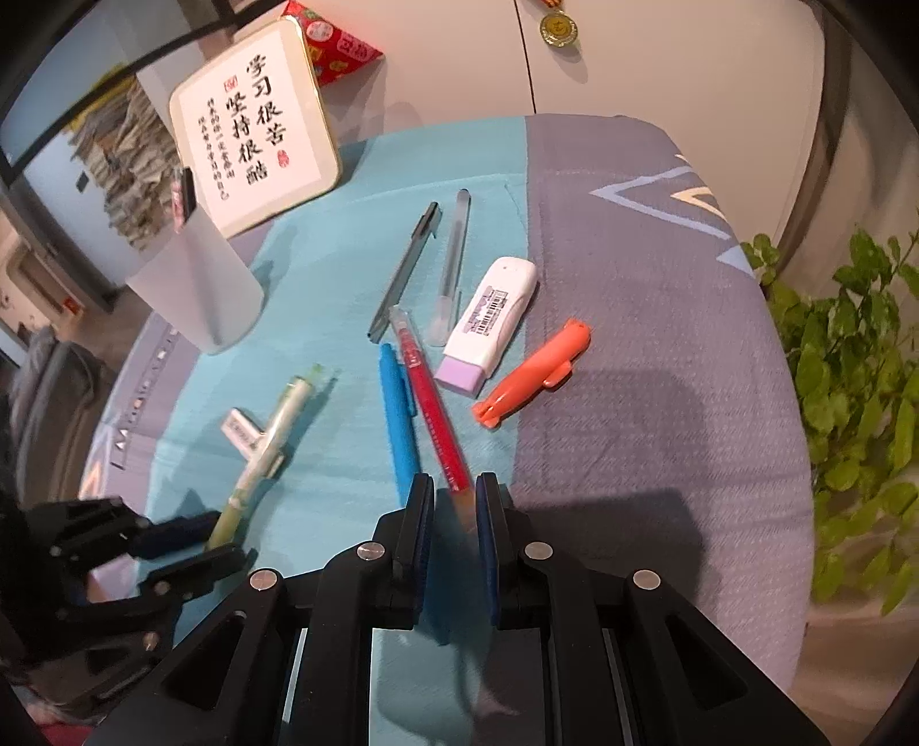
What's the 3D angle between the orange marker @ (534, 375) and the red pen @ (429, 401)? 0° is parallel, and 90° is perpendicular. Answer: 73 degrees.
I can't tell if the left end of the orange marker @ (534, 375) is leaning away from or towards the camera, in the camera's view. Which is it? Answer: Towards.
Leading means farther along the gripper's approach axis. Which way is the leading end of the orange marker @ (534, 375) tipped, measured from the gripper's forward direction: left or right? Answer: Right.
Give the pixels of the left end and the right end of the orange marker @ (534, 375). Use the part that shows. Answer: (478, 422) and (589, 326)
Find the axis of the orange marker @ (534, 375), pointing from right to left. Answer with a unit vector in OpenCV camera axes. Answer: [-0.76, 0.63, -0.14]
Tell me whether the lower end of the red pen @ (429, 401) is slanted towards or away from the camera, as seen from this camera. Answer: Towards.
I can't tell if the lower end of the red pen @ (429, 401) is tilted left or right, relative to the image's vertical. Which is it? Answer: Right.
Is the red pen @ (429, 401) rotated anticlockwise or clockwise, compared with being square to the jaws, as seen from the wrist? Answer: Anticlockwise.
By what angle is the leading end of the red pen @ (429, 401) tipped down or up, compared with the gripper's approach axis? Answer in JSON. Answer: {"direction": "up", "degrees": 43}
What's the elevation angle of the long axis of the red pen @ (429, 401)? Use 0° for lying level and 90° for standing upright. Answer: 1 degree.
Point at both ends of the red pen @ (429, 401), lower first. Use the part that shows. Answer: (465, 496) and (393, 305)
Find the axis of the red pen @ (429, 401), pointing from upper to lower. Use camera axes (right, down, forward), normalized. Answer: [0.35, 0.76, -0.54]
